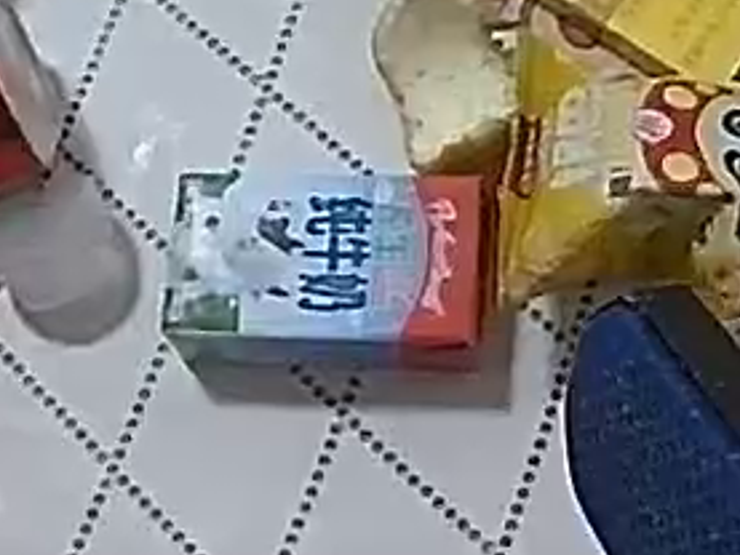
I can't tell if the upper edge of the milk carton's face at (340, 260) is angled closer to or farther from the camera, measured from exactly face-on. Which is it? Farther
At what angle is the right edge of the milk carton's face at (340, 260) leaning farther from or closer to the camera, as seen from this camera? Closer by 5°
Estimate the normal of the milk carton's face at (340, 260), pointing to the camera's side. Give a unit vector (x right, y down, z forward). x=-0.07, y=-0.26, z=-0.96
